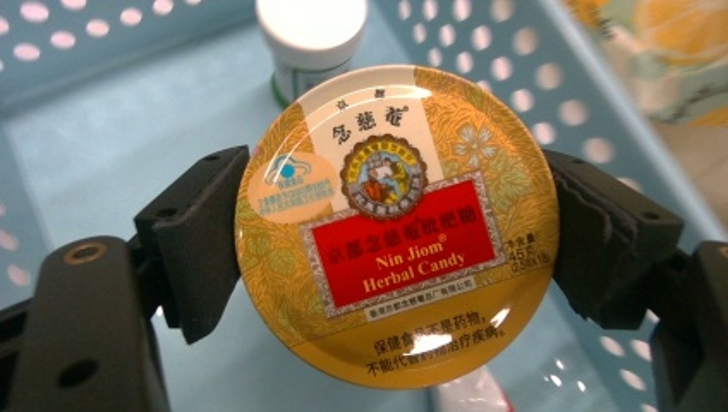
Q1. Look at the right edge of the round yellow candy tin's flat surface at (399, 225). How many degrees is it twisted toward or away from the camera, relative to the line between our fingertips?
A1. 3° away from the camera.

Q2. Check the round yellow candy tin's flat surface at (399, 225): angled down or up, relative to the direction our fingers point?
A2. Up.

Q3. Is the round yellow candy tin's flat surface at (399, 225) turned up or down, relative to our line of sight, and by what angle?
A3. 4° down.

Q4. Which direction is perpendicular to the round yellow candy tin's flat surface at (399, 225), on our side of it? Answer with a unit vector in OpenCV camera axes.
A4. x=0.05, y=0.02, z=-1.00

